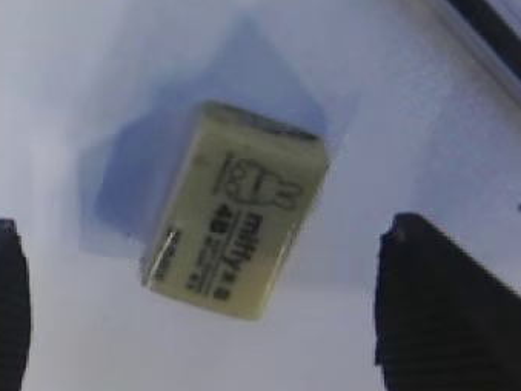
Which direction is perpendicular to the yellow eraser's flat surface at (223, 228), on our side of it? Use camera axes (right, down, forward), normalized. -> (0.03, 0.47, -0.88)
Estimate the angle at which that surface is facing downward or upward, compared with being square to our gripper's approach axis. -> 5° up
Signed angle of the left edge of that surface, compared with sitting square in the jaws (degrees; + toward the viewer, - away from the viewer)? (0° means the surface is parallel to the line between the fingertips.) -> -4
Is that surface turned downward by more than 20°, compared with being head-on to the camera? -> yes
